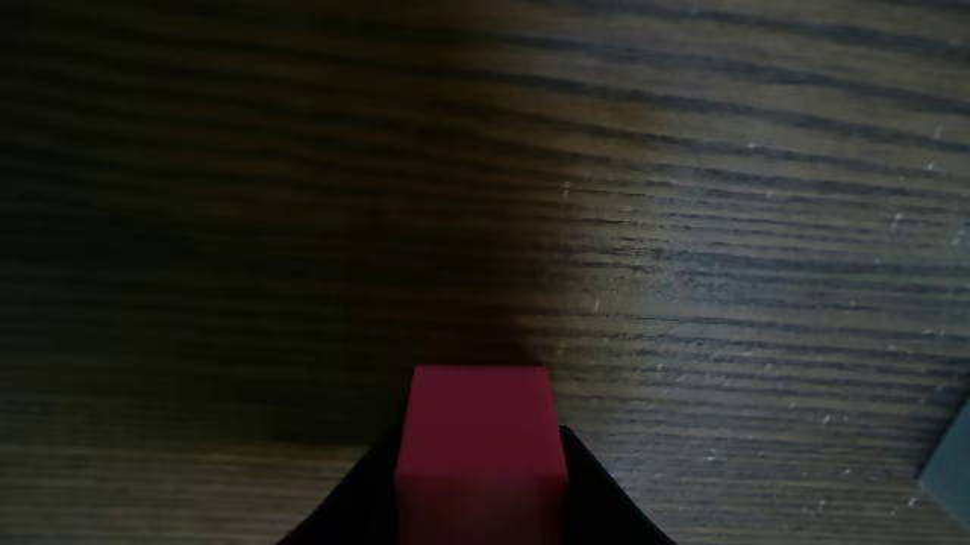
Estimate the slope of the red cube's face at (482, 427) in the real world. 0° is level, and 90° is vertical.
88 degrees.
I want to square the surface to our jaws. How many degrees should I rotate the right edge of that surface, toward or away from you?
Turn it toward me by 3 degrees.
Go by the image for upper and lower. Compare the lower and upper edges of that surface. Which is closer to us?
The lower edge.
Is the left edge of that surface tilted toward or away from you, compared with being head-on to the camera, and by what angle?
Toward me by 3 degrees.
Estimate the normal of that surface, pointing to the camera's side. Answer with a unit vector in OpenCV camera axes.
[0.04, -0.90, -0.43]
